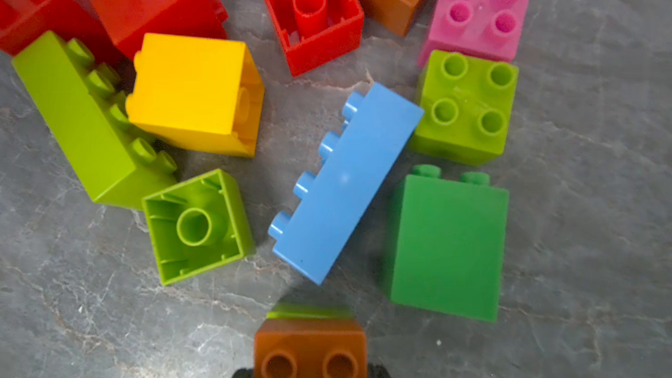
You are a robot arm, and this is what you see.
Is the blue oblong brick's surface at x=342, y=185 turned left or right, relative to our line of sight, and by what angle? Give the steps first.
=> Normal (right, down, forward): x=0.00, y=-0.17, z=-0.99
Result: 1° right
